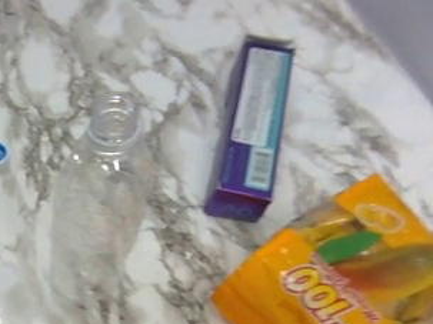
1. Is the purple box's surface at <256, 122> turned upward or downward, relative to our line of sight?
up
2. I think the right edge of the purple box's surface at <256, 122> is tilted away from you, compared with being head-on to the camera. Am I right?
yes
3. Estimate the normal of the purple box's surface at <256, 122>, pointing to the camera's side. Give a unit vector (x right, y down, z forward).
x=0.26, y=-0.62, z=-0.74
